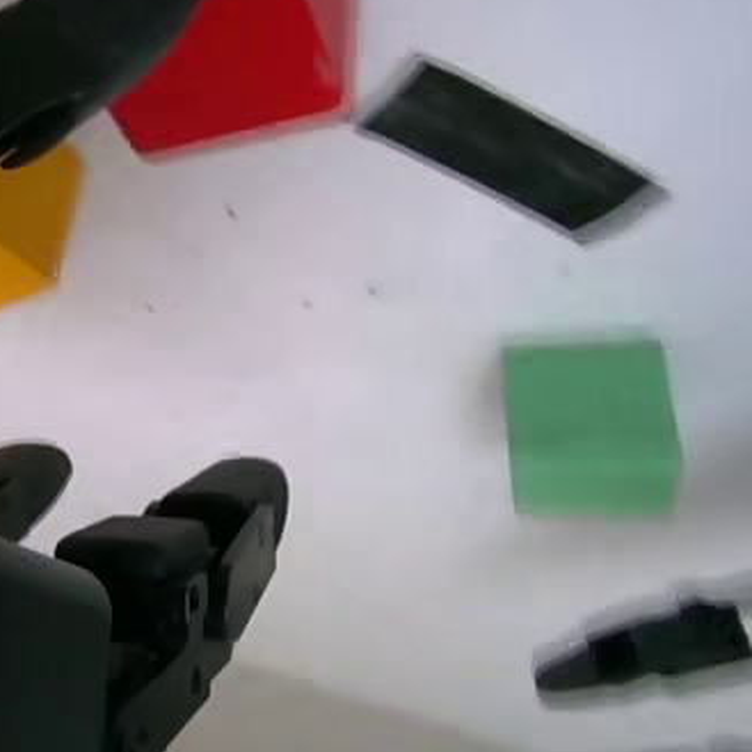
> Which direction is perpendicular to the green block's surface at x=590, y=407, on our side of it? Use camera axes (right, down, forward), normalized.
[-0.10, -0.52, -0.85]
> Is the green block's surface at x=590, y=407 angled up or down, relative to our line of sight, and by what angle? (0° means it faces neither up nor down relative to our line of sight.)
30° up.
